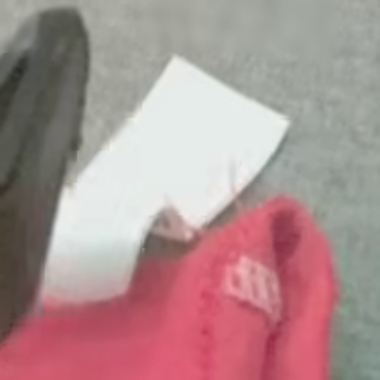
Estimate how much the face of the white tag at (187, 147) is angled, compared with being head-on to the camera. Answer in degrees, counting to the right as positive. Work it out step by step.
Normal (right, down, forward): [0.01, -0.53, -0.85]
Result: 1
